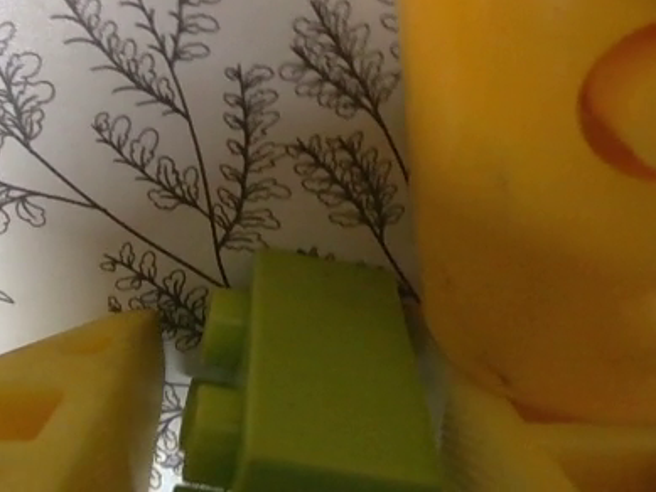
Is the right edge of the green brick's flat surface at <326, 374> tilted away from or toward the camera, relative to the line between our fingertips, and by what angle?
11 degrees away
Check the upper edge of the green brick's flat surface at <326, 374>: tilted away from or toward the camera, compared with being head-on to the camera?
away
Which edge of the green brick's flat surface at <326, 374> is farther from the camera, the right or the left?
right
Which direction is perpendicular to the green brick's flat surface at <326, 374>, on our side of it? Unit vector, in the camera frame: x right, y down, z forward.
(0.21, -0.80, -0.57)
